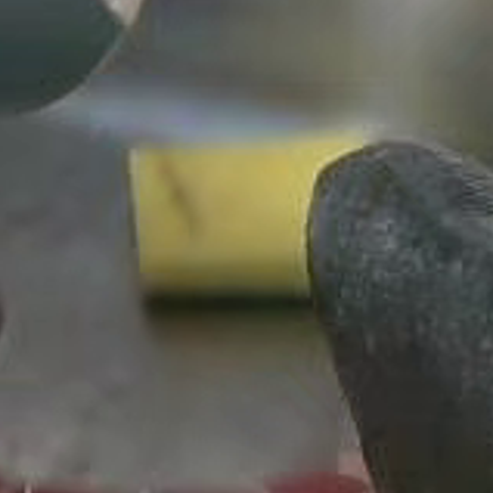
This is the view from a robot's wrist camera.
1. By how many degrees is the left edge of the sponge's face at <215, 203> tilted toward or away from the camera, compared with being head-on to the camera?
Away from the camera by 2 degrees.
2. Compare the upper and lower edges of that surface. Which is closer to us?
The lower edge.
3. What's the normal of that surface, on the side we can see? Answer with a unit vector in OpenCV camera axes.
(-0.01, -0.65, -0.76)
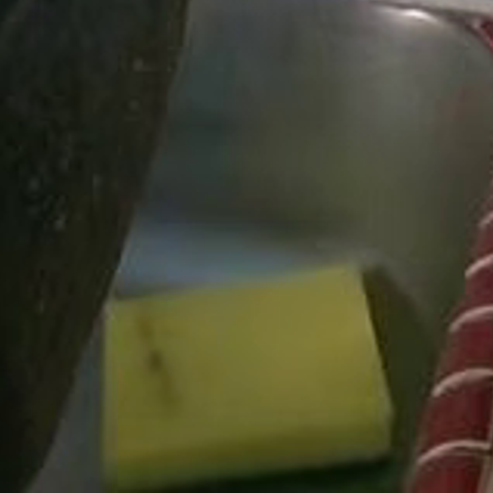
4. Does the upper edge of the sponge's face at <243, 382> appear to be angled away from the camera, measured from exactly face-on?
Yes.
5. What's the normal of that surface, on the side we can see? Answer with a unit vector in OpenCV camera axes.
(-0.06, -0.65, -0.76)
